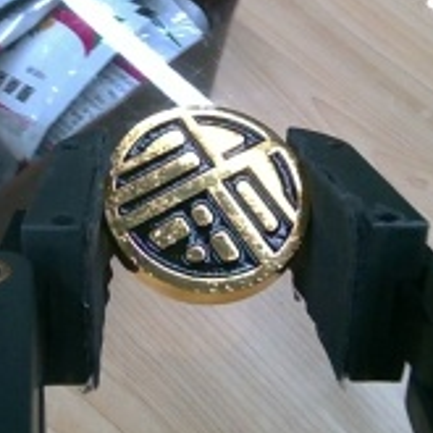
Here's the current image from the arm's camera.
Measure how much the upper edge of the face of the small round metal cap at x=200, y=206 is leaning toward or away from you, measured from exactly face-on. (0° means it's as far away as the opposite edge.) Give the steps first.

Normal (right, down, forward): x=0.02, y=-0.33, z=-0.94
Result: away by 20°

